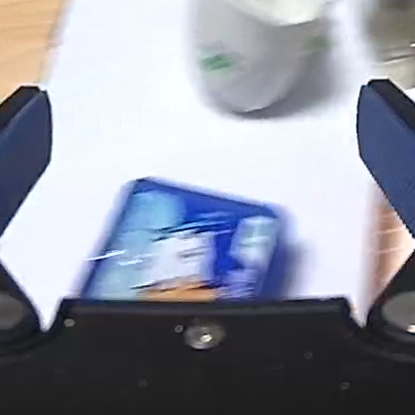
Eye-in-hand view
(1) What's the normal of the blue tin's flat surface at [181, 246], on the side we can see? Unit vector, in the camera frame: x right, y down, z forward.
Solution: x=-0.09, y=-0.47, z=-0.88
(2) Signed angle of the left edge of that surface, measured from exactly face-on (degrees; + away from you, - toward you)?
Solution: 8
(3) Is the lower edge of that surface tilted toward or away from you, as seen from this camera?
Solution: toward
